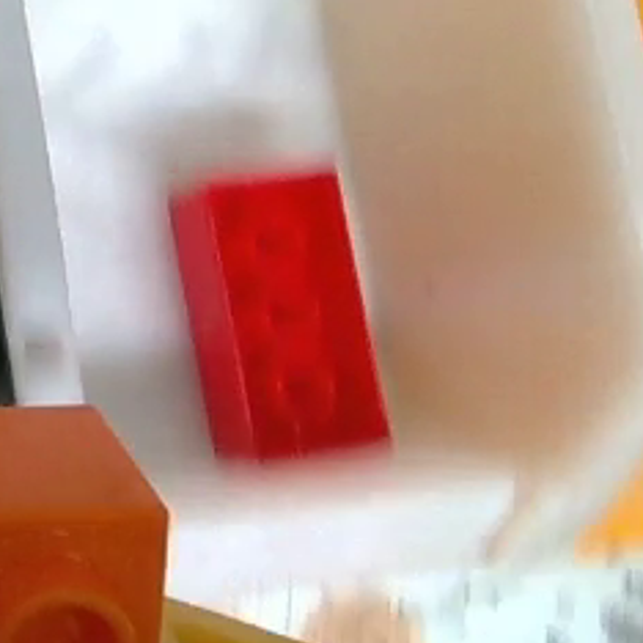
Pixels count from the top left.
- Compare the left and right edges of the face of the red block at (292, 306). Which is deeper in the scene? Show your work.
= Normal (right, down, forward): (0.47, -0.05, -0.88)
Result: right
